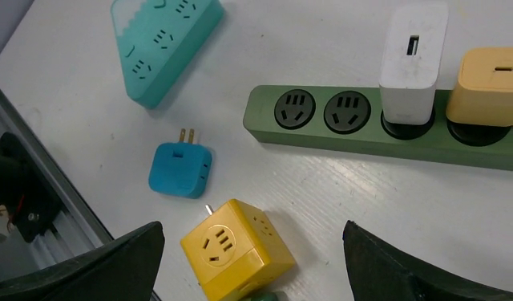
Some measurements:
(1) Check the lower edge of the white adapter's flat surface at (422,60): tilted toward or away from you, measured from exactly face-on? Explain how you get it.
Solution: Normal (right, down, forward): x=-0.42, y=-0.29, z=-0.86
Result: toward me
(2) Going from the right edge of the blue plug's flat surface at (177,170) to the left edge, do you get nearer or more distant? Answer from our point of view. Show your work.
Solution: Normal (right, down, forward): x=-0.40, y=-0.33, z=-0.85
Result: more distant
